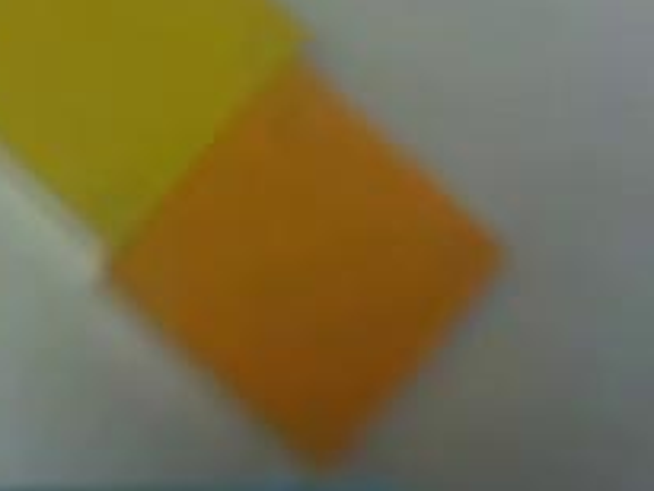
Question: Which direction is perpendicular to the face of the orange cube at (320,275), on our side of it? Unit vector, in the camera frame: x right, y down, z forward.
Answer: [0.39, 0.13, -0.91]

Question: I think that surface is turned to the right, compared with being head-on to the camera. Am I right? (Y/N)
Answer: Y

